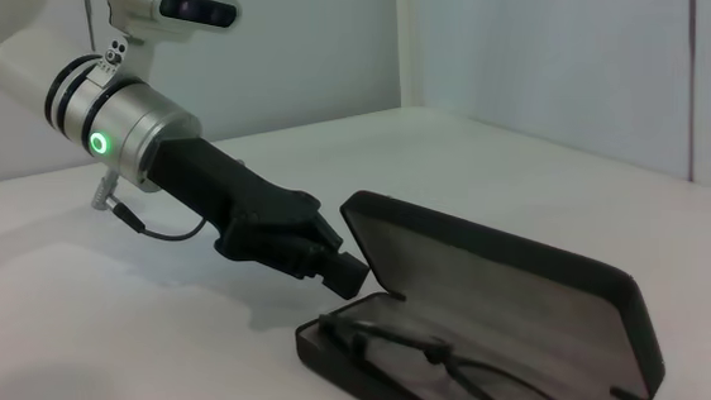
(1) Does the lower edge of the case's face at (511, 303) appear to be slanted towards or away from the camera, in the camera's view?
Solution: Away from the camera.
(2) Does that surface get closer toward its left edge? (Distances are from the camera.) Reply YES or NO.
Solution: NO
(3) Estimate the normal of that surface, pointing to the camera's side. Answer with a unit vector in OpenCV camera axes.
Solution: [-0.67, 0.59, -0.45]
